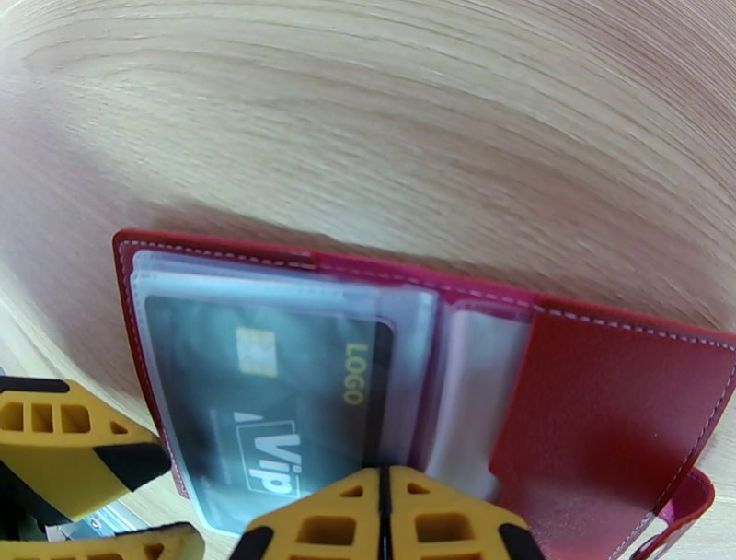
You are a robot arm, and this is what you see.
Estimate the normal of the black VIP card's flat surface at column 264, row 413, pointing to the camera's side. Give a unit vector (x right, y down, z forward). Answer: x=-0.08, y=0.33, z=-0.94
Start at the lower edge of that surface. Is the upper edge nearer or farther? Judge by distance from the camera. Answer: nearer
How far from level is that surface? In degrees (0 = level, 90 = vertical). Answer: 11 deg
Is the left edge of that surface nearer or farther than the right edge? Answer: farther
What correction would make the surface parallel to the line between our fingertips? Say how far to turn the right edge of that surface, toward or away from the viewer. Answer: turn it 3 deg away from the viewer
